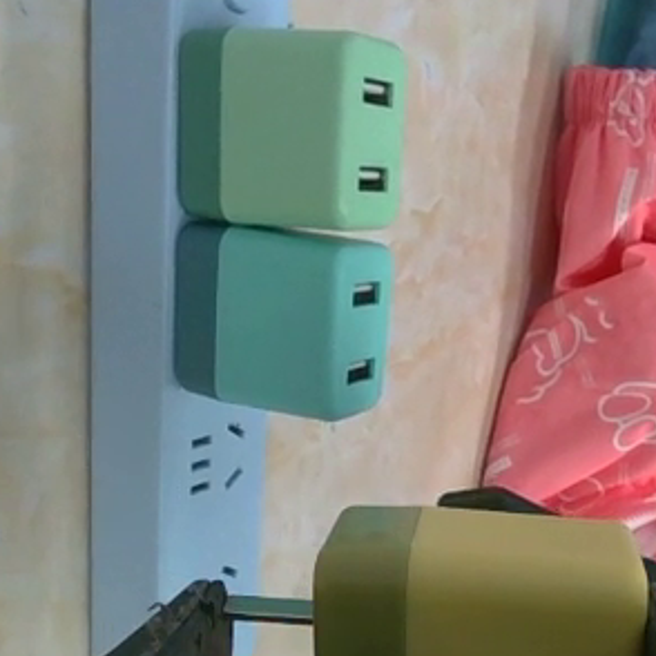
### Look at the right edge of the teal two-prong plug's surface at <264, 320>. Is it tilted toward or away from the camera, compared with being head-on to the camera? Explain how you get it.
Normal (right, down, forward): x=-0.52, y=0.08, z=-0.85
Result: Toward.

